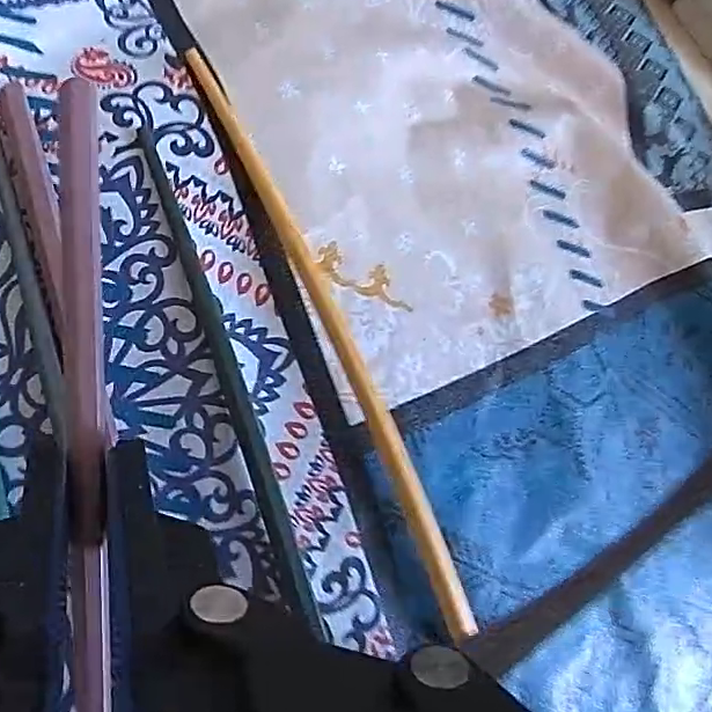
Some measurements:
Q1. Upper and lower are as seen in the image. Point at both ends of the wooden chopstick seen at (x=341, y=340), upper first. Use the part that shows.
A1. (x=187, y=50) and (x=467, y=639)

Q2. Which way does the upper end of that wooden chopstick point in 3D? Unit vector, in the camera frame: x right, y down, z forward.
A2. (-0.44, -0.90, -0.02)

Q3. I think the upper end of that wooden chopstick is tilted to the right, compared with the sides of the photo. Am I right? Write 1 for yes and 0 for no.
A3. 0

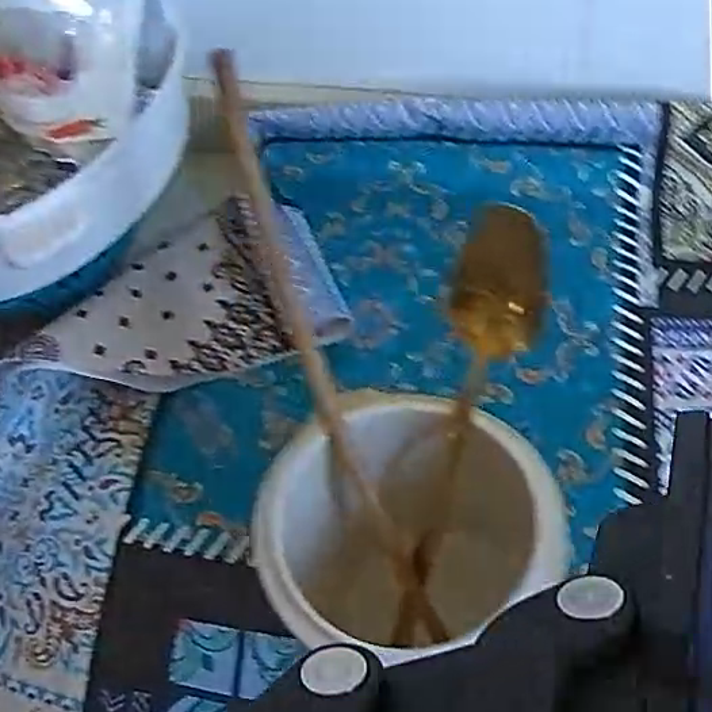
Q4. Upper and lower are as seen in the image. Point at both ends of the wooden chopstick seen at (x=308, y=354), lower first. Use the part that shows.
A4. (x=440, y=643) and (x=217, y=50)

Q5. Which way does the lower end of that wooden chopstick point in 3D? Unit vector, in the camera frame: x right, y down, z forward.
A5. (0.34, 0.91, 0.25)

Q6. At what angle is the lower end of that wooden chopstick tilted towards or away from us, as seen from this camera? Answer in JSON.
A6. {"direction": "away", "degrees": 15}

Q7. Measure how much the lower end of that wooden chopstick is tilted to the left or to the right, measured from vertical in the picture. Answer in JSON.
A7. {"direction": "right", "degrees": 21}

